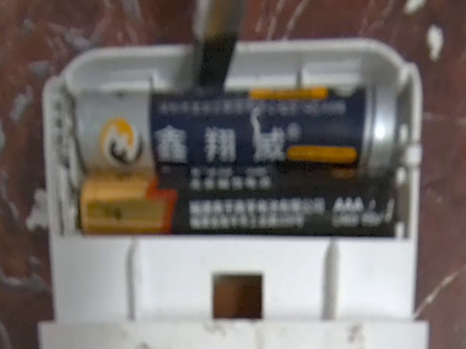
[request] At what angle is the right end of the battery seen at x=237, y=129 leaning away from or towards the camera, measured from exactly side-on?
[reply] towards the camera by 2 deg
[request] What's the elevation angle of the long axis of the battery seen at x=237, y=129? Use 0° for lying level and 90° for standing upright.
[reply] 4 deg
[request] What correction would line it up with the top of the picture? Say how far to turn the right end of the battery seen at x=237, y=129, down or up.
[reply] turn it down by 1 deg
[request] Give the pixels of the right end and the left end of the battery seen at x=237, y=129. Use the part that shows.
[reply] x=397, y=127 and x=76, y=132
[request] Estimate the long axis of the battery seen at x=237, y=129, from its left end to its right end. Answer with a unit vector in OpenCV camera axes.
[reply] [1.00, -0.02, -0.04]
